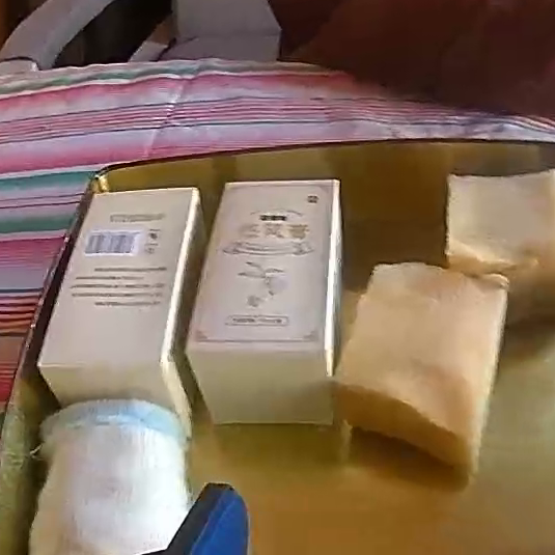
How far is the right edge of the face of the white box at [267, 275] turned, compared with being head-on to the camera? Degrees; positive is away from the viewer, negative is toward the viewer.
-7
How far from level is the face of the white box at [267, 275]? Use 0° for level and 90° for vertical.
1°.
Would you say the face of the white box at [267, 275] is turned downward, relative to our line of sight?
No.
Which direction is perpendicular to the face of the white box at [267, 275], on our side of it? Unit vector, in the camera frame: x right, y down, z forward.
[-0.08, -0.69, -0.72]
